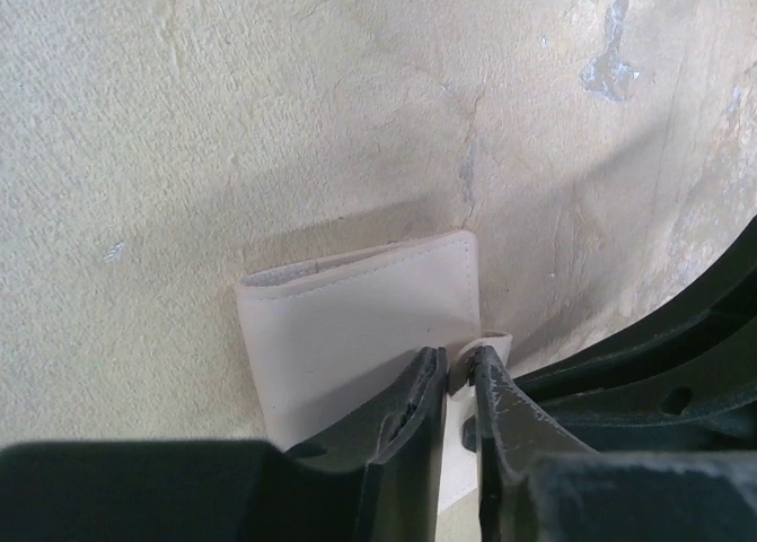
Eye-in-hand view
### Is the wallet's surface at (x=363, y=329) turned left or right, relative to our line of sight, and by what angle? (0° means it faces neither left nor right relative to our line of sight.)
29° right

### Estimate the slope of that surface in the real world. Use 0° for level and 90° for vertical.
2°

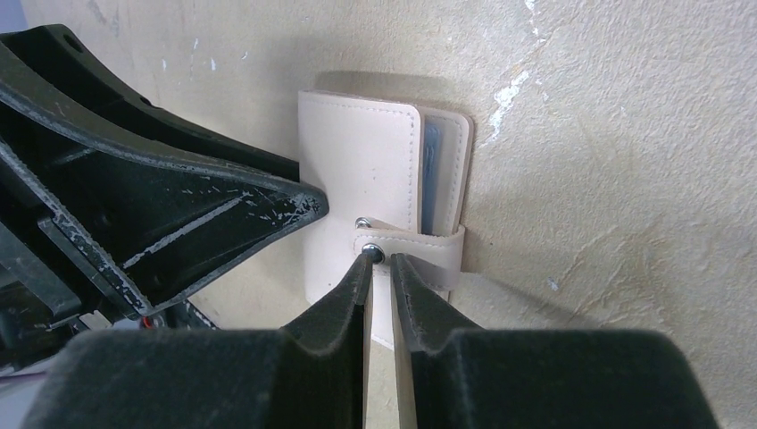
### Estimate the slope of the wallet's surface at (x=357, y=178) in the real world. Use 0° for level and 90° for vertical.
1°

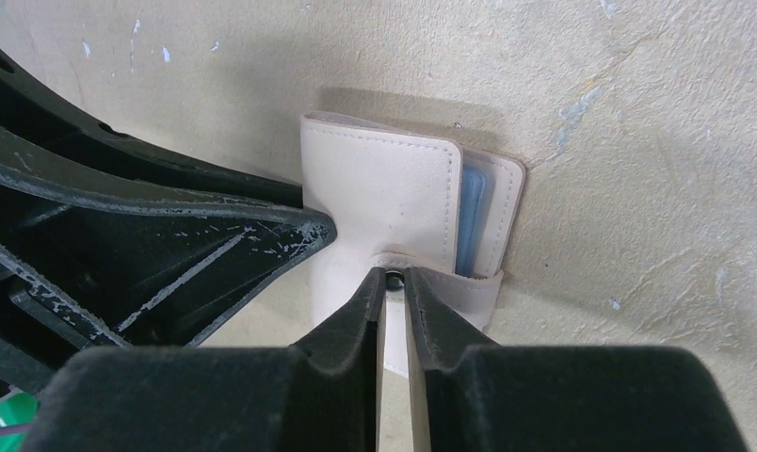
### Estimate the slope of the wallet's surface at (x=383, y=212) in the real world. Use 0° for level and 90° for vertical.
3°

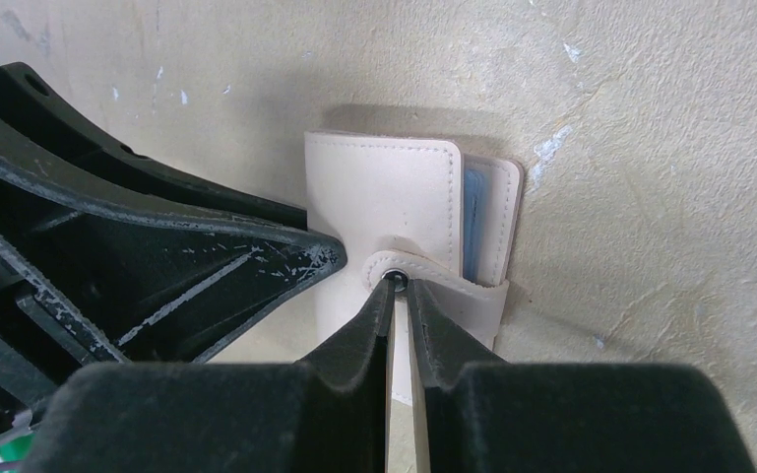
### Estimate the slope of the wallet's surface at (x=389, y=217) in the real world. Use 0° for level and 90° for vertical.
3°

